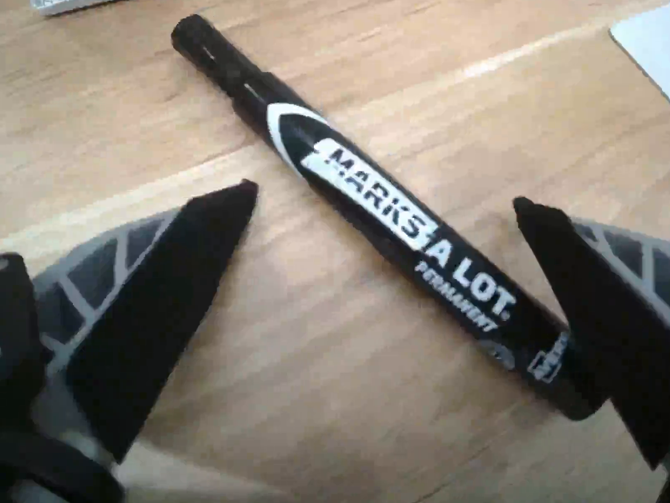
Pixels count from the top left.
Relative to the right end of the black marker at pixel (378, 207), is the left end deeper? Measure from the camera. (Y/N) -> Y
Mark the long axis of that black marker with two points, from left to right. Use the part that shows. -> (179, 22) and (605, 399)
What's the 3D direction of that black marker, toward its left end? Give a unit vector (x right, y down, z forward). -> x=-0.71, y=-0.68, z=0.20
